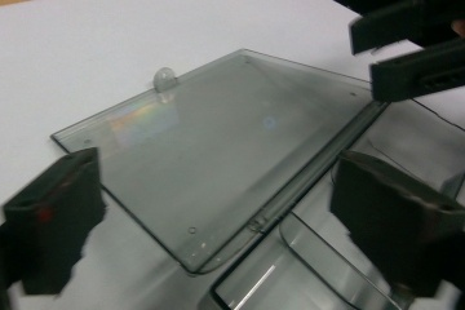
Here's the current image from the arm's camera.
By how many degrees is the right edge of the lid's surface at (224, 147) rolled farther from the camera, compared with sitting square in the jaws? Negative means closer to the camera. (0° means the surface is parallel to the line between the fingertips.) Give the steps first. Normal (right, down, forward): x=0.26, y=-0.60, z=-0.75
Line between the fingertips: x=0.99, y=0.00, z=0.14
Result: 8
